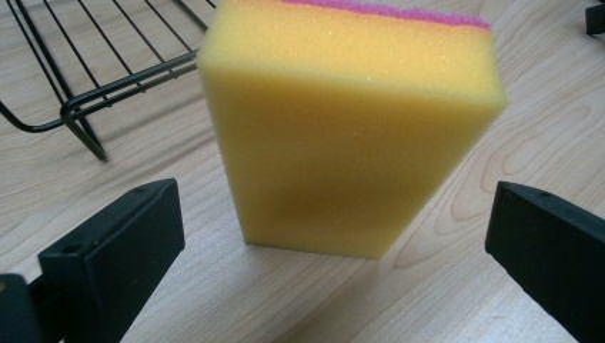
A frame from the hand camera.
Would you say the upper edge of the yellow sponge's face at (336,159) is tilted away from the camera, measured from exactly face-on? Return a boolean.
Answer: false
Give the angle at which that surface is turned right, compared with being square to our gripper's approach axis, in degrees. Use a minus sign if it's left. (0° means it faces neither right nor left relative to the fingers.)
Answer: -6
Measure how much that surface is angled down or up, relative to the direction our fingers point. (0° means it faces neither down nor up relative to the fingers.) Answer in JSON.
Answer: {"direction": "down", "degrees": 39}
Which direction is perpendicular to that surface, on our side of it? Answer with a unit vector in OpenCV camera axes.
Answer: [-0.09, 0.83, -0.55]
